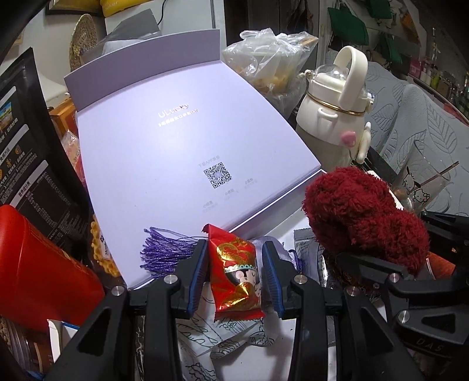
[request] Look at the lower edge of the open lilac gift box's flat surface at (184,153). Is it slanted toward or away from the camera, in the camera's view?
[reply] toward
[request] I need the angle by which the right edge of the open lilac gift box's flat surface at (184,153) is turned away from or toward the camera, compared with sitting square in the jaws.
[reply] 11 deg away
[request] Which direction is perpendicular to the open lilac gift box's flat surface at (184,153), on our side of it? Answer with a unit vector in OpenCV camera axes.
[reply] x=0.21, y=-0.35, z=-0.91
